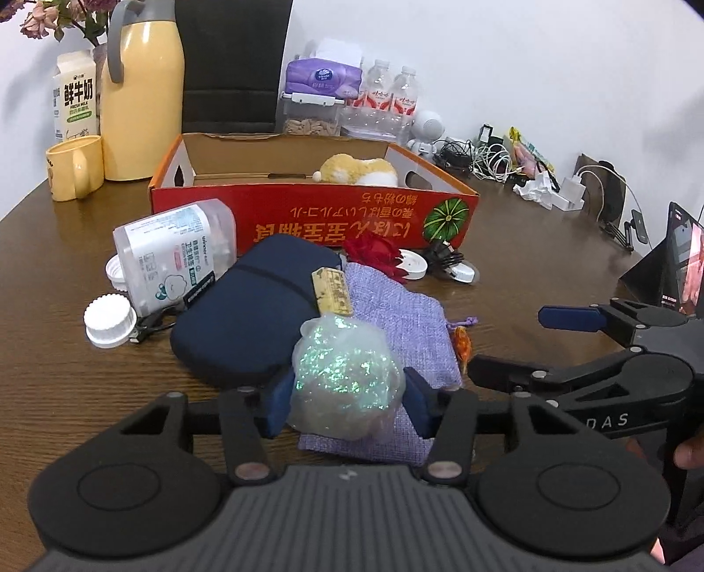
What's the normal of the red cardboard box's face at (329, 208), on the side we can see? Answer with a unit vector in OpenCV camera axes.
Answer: x=0.35, y=0.63, z=-0.69
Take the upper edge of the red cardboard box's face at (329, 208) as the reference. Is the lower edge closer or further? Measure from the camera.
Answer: further
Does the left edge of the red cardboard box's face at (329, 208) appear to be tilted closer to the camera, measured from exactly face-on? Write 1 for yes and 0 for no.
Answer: 1
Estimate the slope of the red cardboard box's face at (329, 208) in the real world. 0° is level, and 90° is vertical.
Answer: 88°
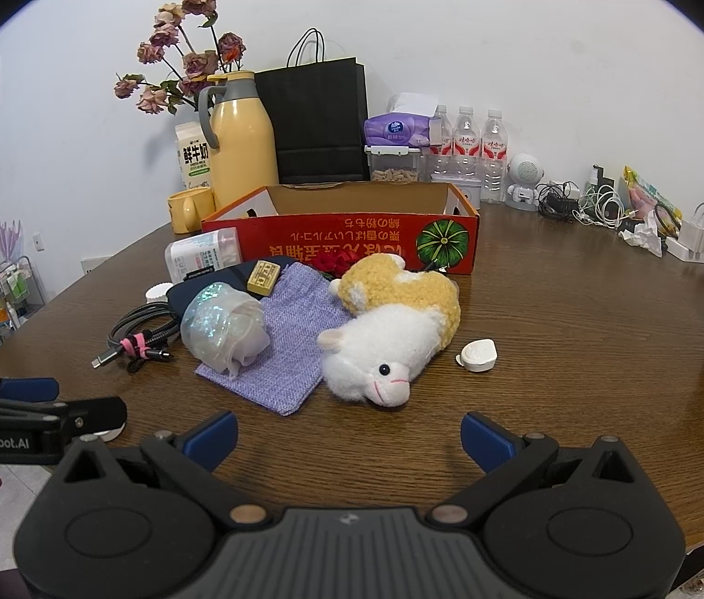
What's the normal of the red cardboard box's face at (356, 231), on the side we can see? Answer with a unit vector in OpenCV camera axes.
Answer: x=-0.12, y=0.52, z=-0.85
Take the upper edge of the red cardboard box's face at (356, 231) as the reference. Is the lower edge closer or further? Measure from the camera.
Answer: further
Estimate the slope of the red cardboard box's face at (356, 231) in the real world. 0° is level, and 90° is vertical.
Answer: 88°
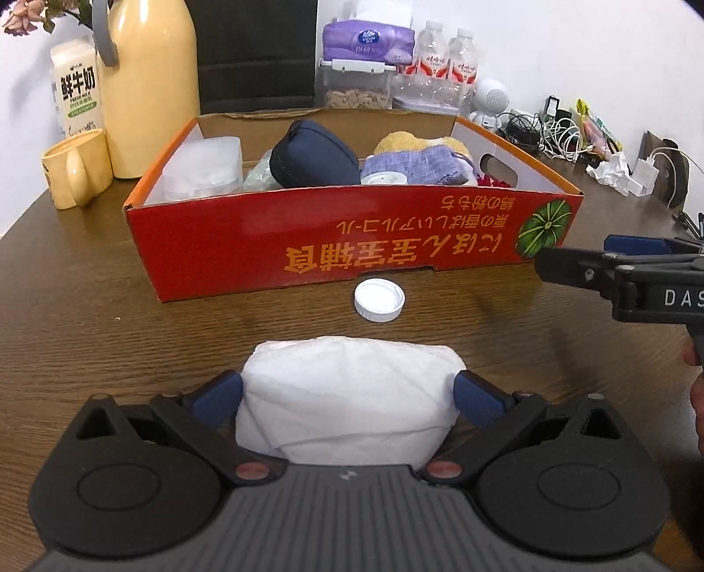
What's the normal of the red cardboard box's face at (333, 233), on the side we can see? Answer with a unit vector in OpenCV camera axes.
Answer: x=0.24, y=0.70, z=-0.67
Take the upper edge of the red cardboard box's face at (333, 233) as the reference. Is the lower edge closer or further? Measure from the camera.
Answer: further
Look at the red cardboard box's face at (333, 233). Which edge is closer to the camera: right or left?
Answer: left
